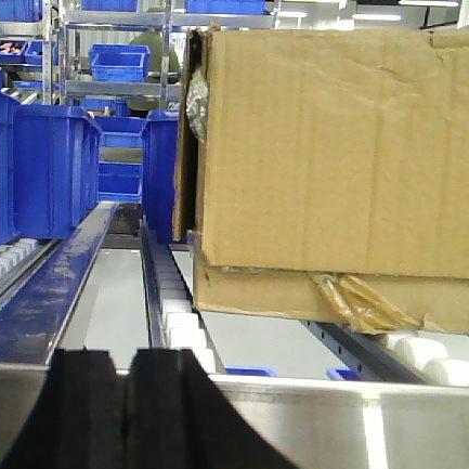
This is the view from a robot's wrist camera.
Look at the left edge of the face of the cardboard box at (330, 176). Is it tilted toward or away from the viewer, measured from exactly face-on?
toward
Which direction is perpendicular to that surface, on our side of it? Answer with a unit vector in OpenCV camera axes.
(0.08, 0.06, -0.99)
